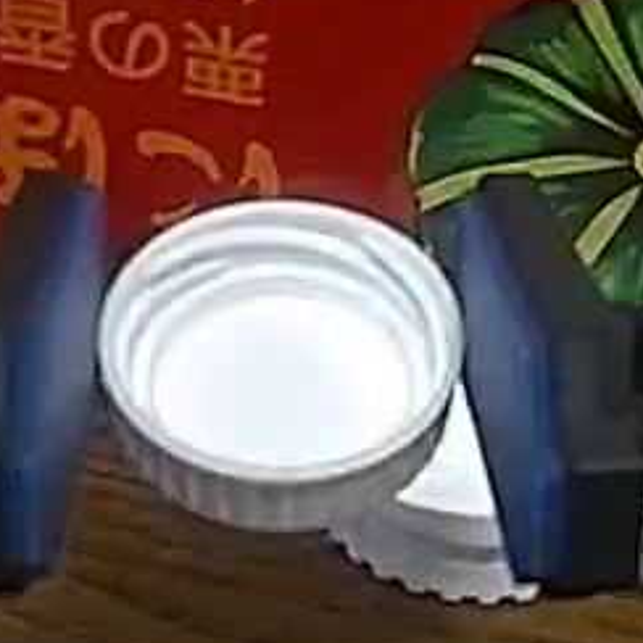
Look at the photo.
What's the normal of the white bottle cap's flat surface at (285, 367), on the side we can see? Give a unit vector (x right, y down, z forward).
x=0.05, y=-0.47, z=-0.88
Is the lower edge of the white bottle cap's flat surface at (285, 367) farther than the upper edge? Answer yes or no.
No
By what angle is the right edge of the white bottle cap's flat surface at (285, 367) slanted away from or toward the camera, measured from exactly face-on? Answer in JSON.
{"direction": "away", "degrees": 2}
